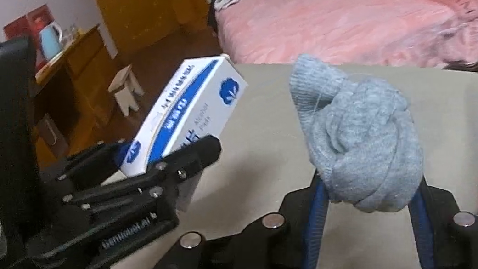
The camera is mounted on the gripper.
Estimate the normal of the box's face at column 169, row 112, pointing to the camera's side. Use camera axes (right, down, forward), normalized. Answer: [-0.57, -0.52, -0.63]
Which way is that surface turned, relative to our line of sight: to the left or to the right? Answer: Left.
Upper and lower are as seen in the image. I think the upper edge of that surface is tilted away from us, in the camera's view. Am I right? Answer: Yes.
